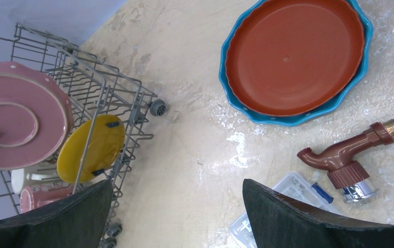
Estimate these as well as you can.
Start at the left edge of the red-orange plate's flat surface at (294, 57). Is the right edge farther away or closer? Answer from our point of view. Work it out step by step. Normal (right, down, forward): (-0.56, -0.05, -0.83)
Result: closer
